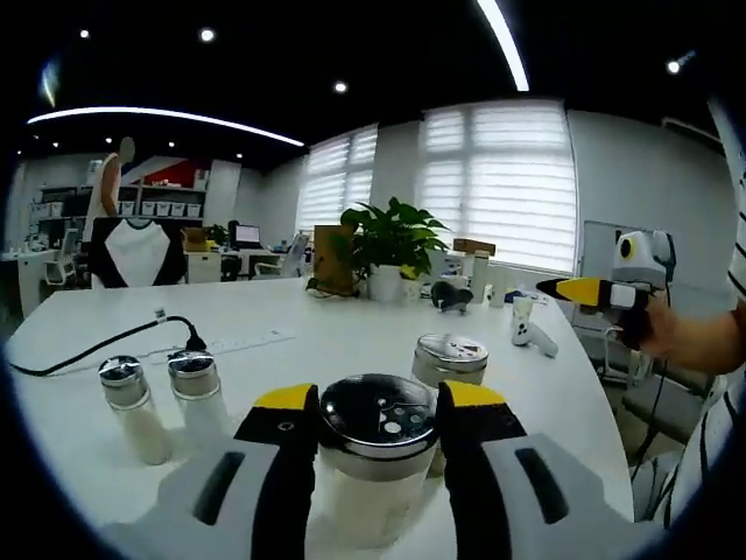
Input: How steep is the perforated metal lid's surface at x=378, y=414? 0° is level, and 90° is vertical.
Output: 0 degrees
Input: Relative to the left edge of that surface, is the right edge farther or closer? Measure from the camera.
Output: farther
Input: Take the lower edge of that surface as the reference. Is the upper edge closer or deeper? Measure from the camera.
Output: deeper
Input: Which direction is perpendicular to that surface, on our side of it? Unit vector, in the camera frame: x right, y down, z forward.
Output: x=0.09, y=-0.99, z=-0.13
